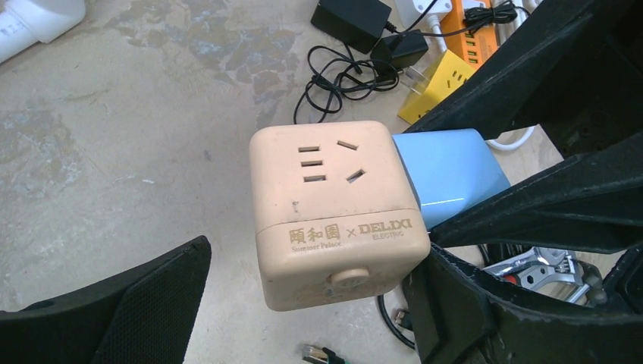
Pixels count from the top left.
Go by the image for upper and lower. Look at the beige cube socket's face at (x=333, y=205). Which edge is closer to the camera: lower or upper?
the lower edge
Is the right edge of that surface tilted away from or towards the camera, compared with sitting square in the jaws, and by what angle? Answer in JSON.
{"direction": "away", "degrees": 8}
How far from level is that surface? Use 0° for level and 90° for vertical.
21°
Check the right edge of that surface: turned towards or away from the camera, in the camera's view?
away
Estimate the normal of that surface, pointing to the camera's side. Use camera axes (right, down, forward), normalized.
(0.14, -0.53, -0.83)
